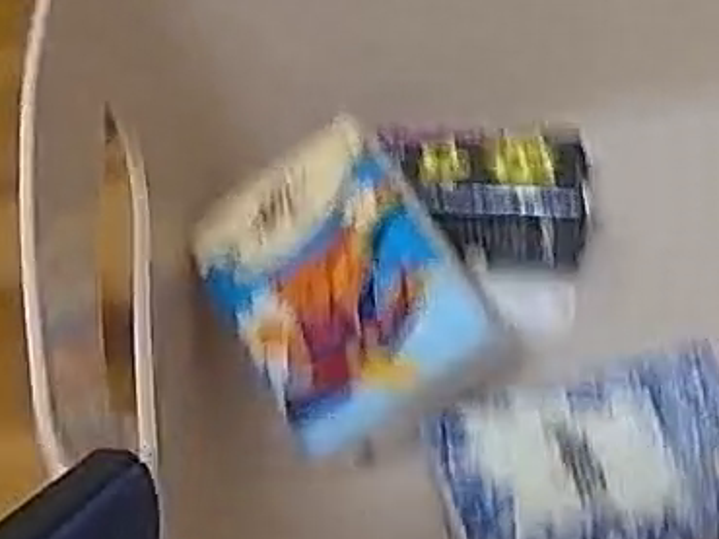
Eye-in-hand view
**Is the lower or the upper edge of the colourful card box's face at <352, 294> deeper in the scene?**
upper

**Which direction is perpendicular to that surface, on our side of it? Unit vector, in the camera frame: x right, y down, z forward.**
(-0.32, -0.38, -0.87)

